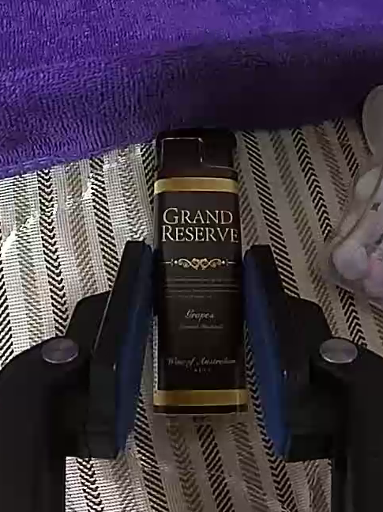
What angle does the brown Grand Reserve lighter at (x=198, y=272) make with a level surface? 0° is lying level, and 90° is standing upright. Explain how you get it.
Ends: upper (x=198, y=130); lower (x=198, y=413)
Axis, lower to upper (right, down, forward): [0.00, -0.98, 0.19]
Up: [0.12, -0.21, -0.97]
Result: 1°
